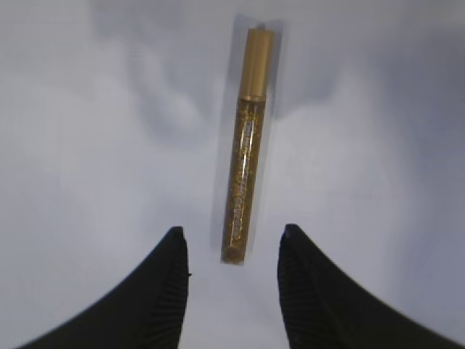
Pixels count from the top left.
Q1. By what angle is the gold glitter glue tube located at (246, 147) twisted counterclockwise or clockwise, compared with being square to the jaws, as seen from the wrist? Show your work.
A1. Ends: upper (260, 28); lower (232, 263)
Axis, lower to upper (right, down, forward): (0.10, -0.92, -0.38)
Fingers: (-0.02, -0.45, 0.89)
Result: 6 degrees clockwise

